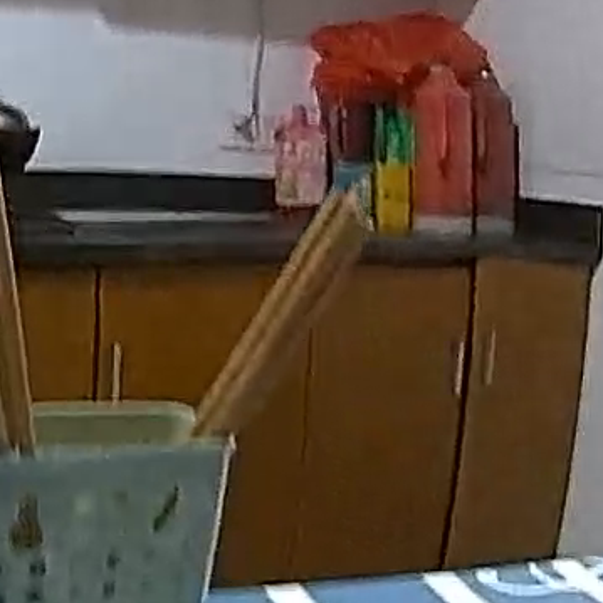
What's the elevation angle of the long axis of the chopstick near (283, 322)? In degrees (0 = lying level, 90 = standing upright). 61 degrees
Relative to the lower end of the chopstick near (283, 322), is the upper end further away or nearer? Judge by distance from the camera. nearer
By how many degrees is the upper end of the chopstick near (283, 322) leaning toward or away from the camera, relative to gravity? toward by 4 degrees
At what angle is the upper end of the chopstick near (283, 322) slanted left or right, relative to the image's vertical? right by 32 degrees
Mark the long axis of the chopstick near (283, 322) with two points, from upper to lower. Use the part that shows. (357, 199) and (204, 443)
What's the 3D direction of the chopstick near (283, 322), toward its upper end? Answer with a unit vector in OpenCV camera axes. (0.55, -0.83, -0.14)
